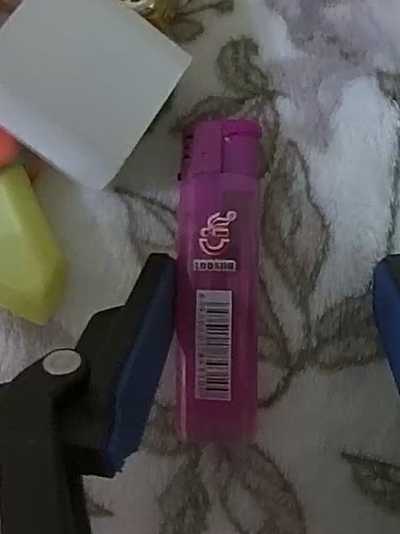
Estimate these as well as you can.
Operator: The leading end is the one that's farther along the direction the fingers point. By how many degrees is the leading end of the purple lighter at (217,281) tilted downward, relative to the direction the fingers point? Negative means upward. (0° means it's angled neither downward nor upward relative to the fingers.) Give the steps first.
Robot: Ends: upper (217,119); lower (221,441)
Axis, lower to upper (right, down, forward): (0.00, -1.00, -0.01)
Fingers: (0.13, -0.50, 0.86)
Result: -61
